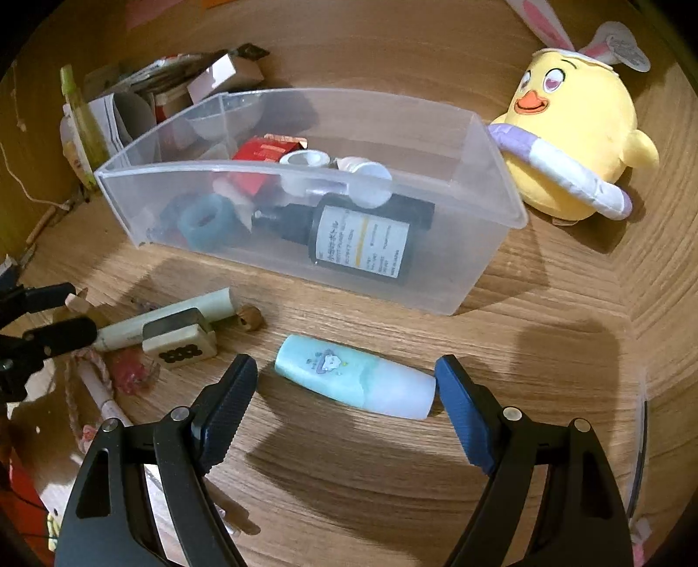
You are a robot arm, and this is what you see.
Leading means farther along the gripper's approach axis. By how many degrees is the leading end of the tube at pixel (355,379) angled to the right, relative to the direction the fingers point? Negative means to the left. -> -73
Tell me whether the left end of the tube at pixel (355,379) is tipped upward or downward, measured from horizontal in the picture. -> up
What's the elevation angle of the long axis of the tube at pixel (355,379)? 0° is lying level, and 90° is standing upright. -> 2 deg
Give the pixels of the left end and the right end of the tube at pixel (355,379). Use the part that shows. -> (277,352) and (434,401)
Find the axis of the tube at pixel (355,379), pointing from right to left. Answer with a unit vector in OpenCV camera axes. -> x=-0.95, y=-0.25, z=0.21
